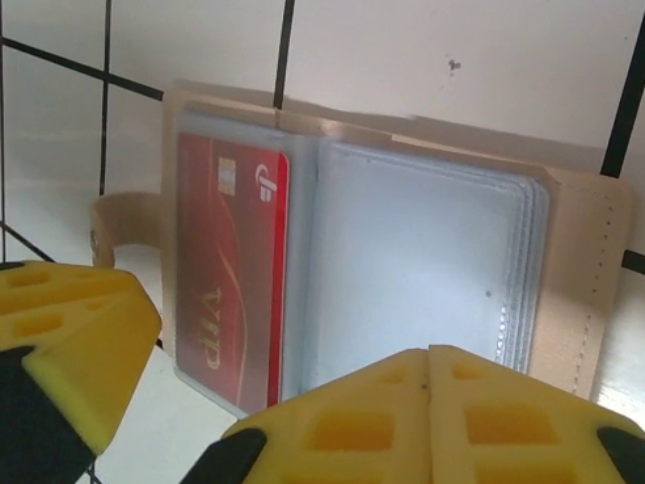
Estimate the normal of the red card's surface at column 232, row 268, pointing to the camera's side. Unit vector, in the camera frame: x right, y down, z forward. x=-0.71, y=0.19, z=-0.68
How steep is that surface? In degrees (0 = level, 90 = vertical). 3 degrees.
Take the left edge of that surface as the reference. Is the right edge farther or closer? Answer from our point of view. Closer.
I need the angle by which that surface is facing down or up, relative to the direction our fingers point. Up by 20 degrees.
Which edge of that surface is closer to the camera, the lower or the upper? Upper.
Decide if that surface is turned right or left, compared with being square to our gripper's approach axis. Left.
